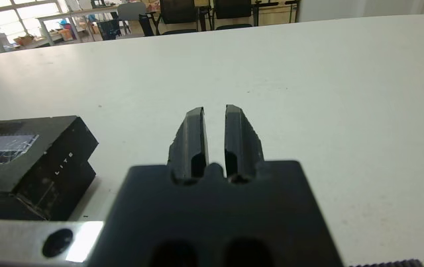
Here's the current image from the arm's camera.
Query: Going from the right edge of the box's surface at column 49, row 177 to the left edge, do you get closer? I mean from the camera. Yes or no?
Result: yes
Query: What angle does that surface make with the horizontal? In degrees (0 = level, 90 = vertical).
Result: 88 degrees
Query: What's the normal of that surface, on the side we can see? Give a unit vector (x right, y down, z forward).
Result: x=0.99, y=-0.08, z=-0.13
